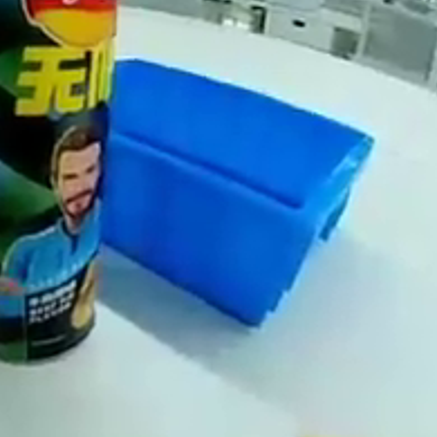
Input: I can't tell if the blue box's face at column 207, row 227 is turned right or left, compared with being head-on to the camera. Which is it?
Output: Left
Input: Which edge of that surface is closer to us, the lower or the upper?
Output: The upper edge
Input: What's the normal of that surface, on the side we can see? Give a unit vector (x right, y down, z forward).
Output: x=-0.49, y=0.42, z=-0.77
